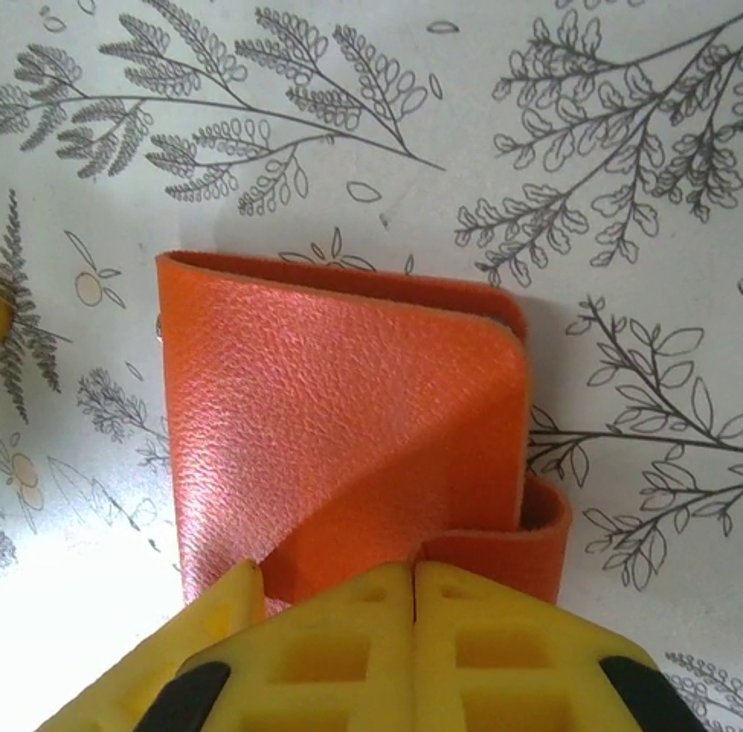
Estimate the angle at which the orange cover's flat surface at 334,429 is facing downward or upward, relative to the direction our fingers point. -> Up by 6°.
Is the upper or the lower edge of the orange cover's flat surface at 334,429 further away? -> Lower.
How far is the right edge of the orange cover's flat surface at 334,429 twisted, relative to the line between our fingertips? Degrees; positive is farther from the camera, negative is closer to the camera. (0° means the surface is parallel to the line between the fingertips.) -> -26
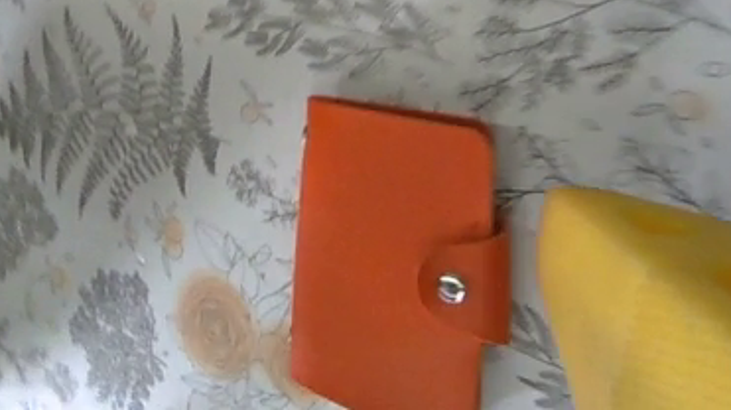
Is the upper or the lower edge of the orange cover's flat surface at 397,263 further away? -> Lower.
